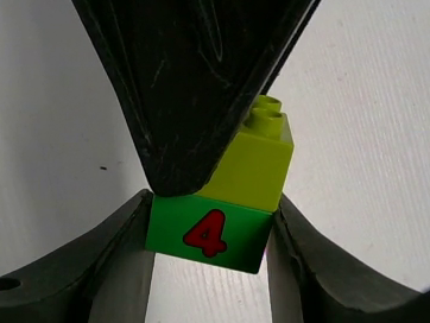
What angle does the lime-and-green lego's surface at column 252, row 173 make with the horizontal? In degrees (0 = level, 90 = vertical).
30°

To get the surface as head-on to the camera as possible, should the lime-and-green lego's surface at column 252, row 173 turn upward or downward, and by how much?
Turn it 22° up

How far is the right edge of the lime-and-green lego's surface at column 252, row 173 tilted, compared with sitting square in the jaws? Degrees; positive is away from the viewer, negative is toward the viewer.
-1

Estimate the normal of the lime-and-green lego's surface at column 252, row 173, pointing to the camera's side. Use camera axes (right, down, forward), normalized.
x=-0.05, y=0.35, z=-0.94

